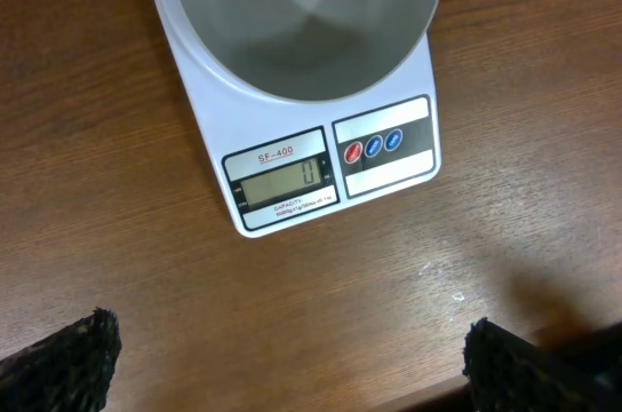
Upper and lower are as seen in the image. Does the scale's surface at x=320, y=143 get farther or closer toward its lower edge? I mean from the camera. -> farther
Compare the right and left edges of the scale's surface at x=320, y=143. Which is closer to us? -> the left edge
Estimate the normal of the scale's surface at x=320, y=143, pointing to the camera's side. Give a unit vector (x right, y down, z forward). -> x=0.23, y=0.36, z=-0.91
